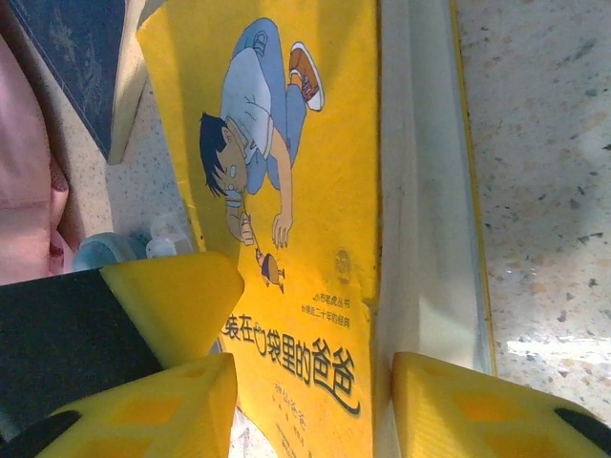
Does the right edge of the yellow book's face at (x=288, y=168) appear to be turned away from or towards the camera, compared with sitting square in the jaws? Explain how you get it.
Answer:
Normal (right, down, forward): [-0.79, 0.18, -0.58]
Line between the fingertips: [1.00, -0.01, -0.01]
Result: towards
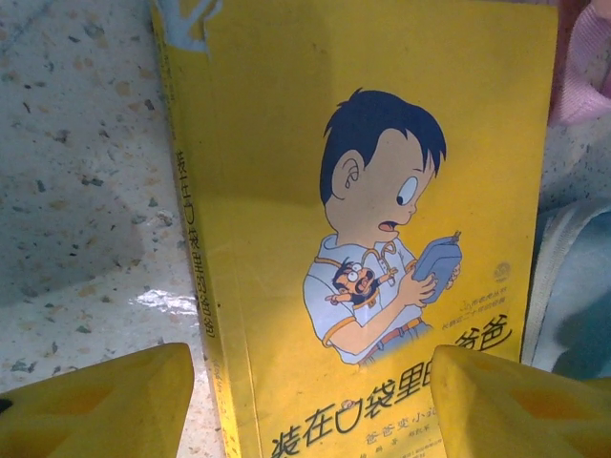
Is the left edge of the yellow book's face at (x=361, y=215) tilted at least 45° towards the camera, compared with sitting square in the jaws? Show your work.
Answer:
Normal (right, down, forward): [0.41, 0.28, -0.87]
Line between the fingertips: [1.00, 0.00, -0.02]
Result: no
